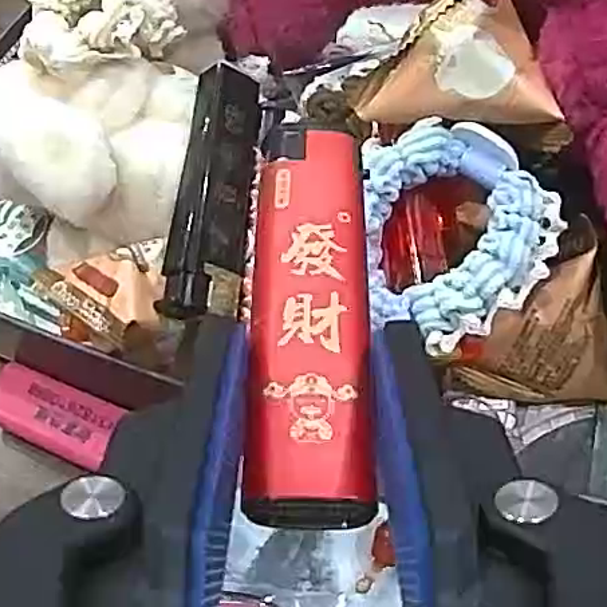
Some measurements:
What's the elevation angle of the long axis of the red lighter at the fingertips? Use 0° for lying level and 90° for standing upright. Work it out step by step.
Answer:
Ends: lower [315, 527]; upper [303, 125]
Axis, upper to lower (right, down, forward): [0.02, 0.88, -0.48]
Up: [-0.08, -0.52, -0.85]
Result: 3 degrees.
